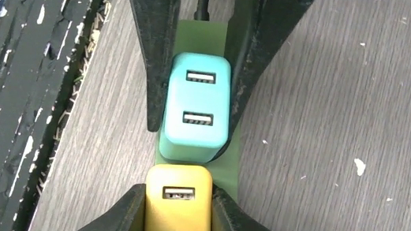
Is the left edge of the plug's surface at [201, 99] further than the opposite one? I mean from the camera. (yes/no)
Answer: no
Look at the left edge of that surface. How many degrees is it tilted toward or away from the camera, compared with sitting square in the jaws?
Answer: 6 degrees toward
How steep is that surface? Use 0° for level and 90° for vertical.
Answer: 8 degrees
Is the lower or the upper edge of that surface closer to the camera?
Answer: lower
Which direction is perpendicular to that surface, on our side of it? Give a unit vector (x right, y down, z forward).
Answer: [0.16, -0.29, -0.94]
